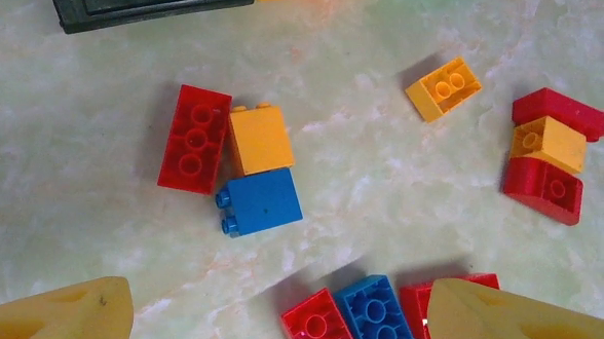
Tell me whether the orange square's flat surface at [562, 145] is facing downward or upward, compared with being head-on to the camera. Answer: Up
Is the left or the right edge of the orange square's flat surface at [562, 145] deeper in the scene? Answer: Right
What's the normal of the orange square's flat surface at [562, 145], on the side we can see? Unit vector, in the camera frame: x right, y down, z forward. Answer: (0.32, -0.16, -0.93)
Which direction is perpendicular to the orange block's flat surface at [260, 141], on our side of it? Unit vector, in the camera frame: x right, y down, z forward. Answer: (0.31, -0.23, -0.92)
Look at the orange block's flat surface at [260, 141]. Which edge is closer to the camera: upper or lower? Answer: Lower
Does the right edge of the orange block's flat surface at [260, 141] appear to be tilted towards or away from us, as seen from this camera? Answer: Away
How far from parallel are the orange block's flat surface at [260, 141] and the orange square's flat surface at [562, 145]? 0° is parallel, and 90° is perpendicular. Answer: 4 deg
